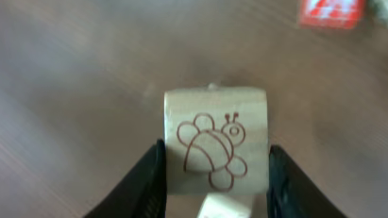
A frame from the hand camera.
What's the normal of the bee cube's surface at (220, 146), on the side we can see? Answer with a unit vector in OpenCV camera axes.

[-0.06, 0.16, -0.98]

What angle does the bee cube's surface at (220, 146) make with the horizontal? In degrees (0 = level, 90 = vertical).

19°

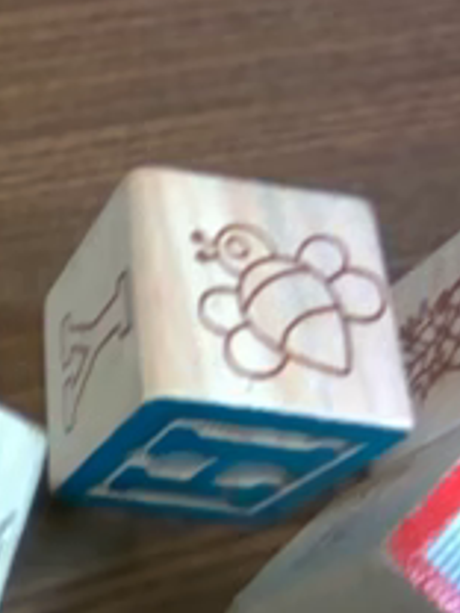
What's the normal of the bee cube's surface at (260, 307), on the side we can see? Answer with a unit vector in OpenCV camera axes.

[0.47, -0.51, -0.72]

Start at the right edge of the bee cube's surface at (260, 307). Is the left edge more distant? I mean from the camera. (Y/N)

N

